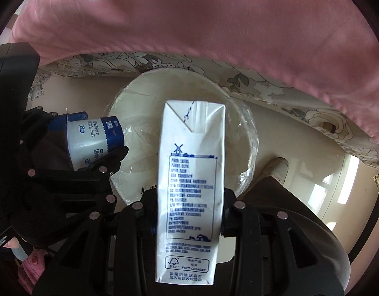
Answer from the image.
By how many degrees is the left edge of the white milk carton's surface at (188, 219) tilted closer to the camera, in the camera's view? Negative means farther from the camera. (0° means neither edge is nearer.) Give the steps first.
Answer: Normal (right, down, forward): [-0.03, -0.24, -0.97]
Result: -2
